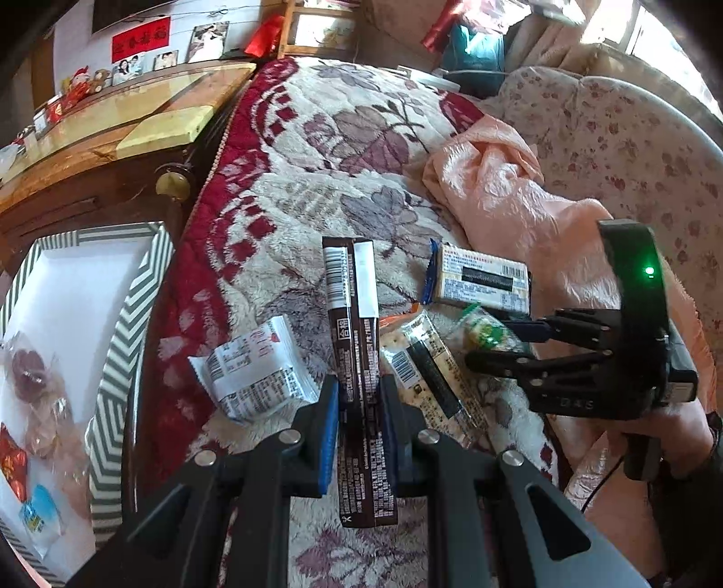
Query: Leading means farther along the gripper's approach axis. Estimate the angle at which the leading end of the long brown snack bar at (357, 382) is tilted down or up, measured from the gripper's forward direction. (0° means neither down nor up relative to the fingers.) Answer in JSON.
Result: {"direction": "up", "degrees": 59}
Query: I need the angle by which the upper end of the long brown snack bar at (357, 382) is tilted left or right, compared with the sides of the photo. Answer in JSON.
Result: {"direction": "left", "degrees": 3}
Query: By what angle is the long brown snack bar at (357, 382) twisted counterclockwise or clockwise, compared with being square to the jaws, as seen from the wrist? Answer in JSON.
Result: {"direction": "counterclockwise", "degrees": 4}
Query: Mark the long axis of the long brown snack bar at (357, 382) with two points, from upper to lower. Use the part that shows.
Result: (349, 235) and (366, 528)
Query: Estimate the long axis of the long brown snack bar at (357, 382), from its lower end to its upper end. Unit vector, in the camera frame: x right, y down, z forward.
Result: x=-0.06, y=-0.94, z=0.33
